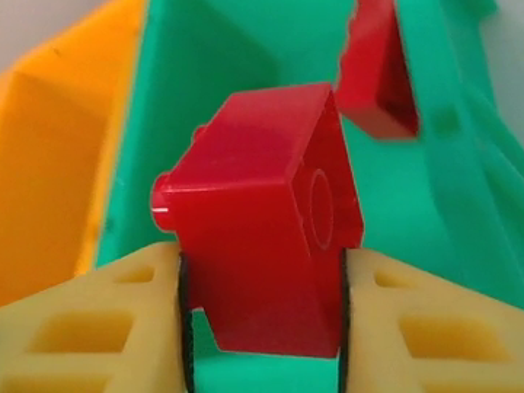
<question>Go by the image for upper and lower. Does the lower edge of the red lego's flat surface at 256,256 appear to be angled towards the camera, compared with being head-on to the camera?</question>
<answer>no</answer>
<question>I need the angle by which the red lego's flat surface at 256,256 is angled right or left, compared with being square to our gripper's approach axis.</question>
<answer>left by 12 degrees</answer>
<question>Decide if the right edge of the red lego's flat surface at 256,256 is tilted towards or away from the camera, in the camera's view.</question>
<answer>towards</answer>
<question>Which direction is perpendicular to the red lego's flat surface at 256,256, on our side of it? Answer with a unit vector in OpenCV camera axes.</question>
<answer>x=-0.22, y=0.57, z=-0.80</answer>
